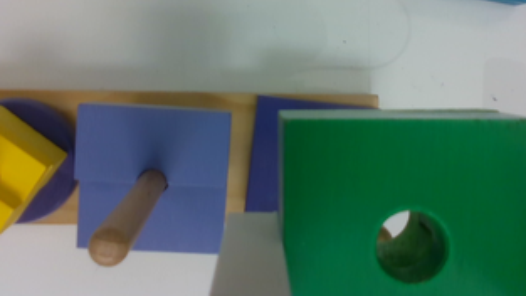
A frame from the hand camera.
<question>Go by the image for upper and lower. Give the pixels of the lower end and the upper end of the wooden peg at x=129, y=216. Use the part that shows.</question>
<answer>x=97, y=263 and x=159, y=172</answer>
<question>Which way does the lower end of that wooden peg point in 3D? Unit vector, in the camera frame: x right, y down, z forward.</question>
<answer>(0.03, 0.20, -0.98)</answer>
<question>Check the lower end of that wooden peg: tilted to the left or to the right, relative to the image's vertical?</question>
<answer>Left.</answer>
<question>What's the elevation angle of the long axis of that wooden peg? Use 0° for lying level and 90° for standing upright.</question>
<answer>86 deg.</answer>
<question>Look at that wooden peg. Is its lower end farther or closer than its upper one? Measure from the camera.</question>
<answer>Closer.</answer>
